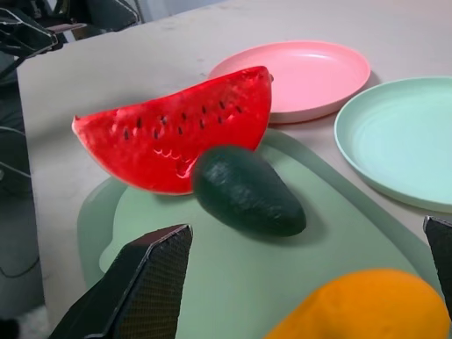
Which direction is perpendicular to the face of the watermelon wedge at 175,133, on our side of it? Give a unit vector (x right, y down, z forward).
x=0.23, y=0.09, z=-0.97
